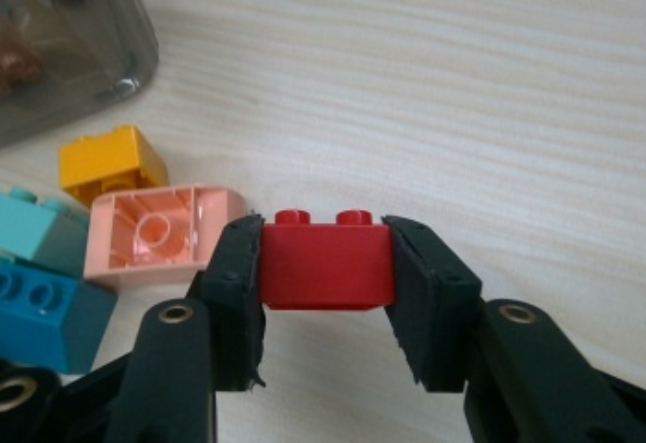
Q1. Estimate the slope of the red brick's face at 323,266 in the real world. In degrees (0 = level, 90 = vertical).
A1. 8°

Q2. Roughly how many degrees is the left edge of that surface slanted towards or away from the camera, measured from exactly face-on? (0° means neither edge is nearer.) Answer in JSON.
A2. {"direction": "towards", "degrees": 6}

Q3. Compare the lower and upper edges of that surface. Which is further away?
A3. the upper edge

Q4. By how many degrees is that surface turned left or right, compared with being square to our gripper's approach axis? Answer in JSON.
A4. {"direction": "right", "degrees": 1}

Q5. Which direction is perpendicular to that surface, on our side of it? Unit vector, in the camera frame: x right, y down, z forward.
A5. x=0.10, y=-0.27, z=-0.96

